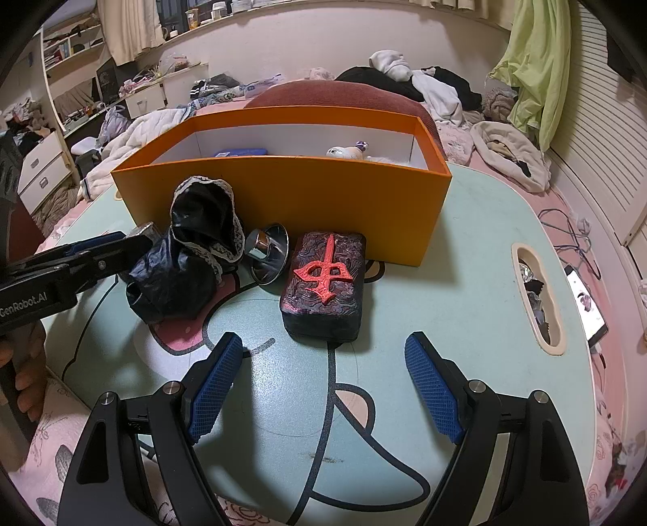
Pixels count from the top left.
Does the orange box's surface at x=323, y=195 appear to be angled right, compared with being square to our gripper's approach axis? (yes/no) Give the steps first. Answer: Normal (right, down, forward): x=-0.17, y=0.75, z=-0.64
Fingers: x=-0.01, y=-0.22, z=0.97
Result: no
